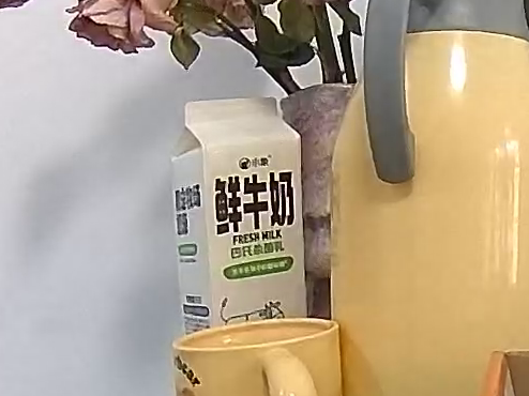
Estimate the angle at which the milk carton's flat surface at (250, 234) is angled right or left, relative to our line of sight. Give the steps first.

Normal (right, down, forward): (0.37, -0.07, -0.92)
Result: 21 degrees right

